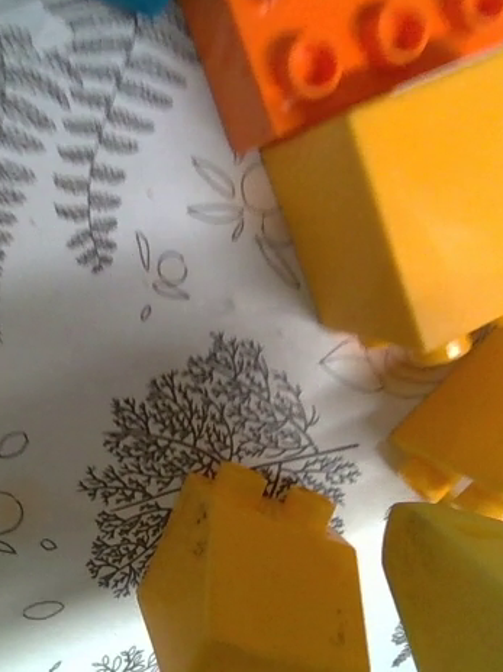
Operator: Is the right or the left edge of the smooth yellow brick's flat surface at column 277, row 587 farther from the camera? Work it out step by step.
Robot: Normal (right, down, forward): [0.41, -0.70, -0.59]
Result: The right edge
